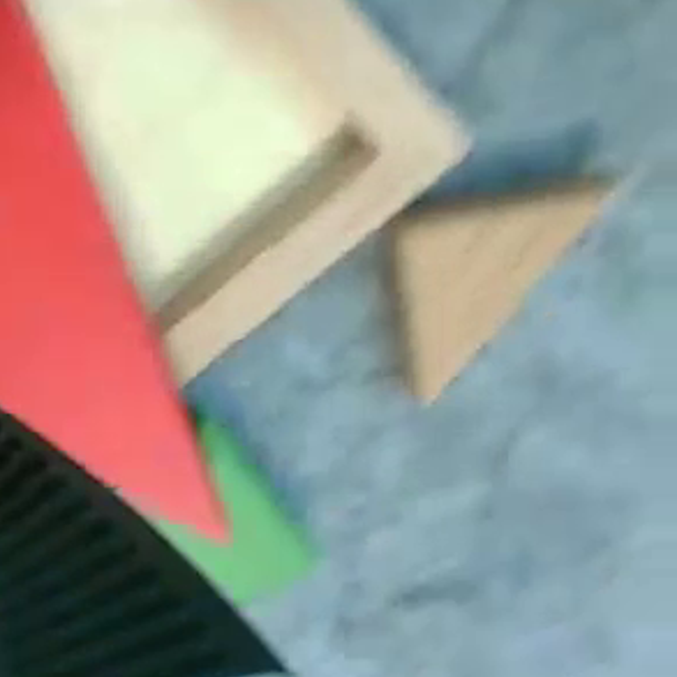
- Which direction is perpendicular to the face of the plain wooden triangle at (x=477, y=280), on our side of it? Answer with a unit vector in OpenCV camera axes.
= (0.31, 0.46, -0.83)
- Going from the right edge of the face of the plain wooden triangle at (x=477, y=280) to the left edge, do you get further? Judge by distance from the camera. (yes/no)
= no
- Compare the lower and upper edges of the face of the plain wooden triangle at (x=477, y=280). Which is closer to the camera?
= the upper edge
